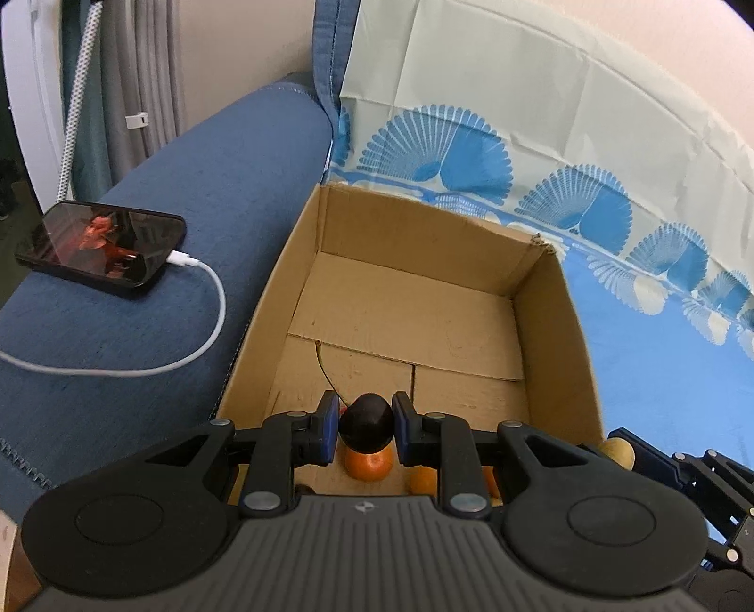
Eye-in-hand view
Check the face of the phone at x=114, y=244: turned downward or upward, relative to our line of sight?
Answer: Up.
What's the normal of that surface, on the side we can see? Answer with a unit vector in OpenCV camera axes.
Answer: [0.23, -0.61, -0.76]
